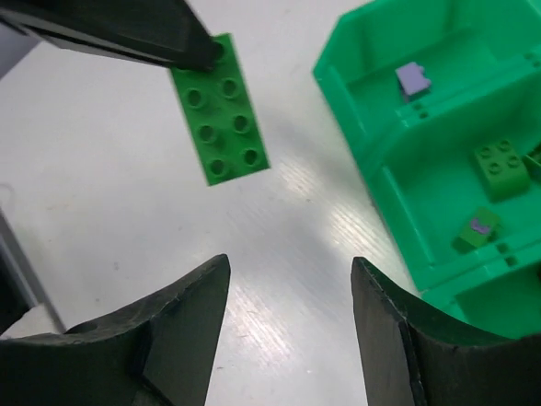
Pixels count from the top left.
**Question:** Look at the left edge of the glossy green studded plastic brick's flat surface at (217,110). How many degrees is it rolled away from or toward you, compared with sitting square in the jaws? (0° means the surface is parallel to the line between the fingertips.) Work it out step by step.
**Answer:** Normal (right, down, forward): [0.06, 0.17, -0.98]
Line between the fingertips: [1.00, 0.00, -0.10]
Result: 9 degrees toward

